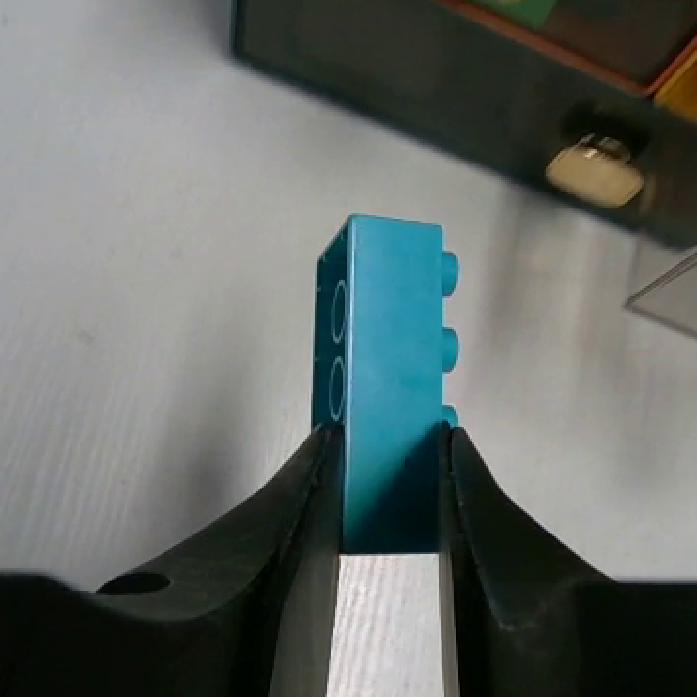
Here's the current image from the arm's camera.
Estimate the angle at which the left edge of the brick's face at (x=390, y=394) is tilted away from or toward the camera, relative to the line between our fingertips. 17 deg toward the camera
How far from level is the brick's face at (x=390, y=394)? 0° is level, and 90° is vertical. 6 deg
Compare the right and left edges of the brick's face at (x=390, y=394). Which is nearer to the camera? the left edge
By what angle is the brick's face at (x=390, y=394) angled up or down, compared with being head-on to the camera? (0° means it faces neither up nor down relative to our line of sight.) 9 deg up
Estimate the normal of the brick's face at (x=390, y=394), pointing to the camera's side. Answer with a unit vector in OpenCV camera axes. x=0.20, y=-0.21, z=-0.96
